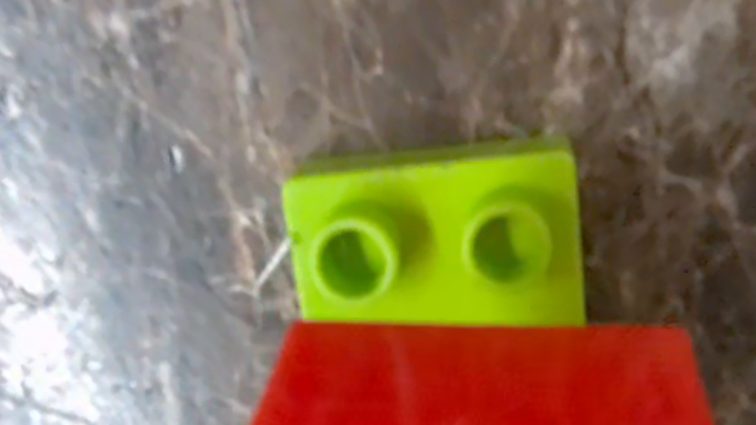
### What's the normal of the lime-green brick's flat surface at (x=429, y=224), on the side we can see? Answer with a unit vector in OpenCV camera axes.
x=-0.15, y=0.25, z=-0.96

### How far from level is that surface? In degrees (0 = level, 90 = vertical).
1 degree

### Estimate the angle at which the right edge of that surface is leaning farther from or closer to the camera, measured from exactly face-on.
6 degrees closer

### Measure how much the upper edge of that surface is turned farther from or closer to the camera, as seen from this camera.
15 degrees closer

